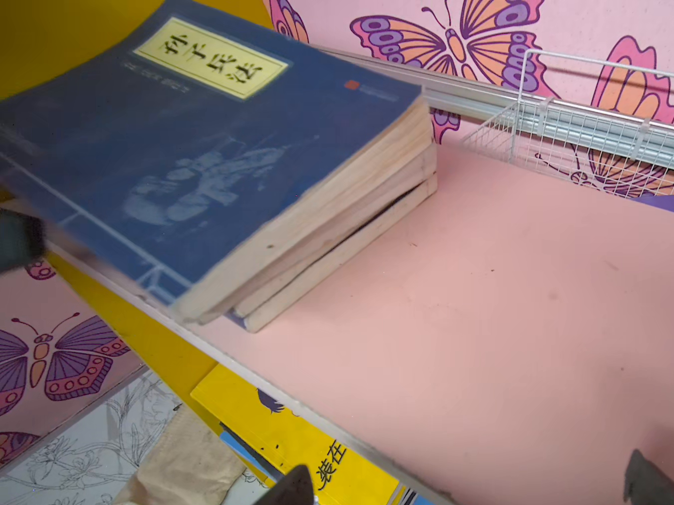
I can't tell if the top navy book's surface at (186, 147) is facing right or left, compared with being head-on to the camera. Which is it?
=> left
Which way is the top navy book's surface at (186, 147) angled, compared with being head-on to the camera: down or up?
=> up
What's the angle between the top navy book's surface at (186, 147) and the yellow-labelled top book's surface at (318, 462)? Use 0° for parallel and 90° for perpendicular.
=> 5 deg
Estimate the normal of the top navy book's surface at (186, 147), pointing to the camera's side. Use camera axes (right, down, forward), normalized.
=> (-0.32, -0.62, -0.72)
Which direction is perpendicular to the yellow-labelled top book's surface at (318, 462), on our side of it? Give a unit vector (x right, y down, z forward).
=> (-0.27, -0.68, -0.68)
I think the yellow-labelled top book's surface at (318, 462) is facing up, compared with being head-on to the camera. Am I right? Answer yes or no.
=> yes
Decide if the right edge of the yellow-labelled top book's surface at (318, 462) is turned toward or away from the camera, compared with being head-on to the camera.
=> toward the camera
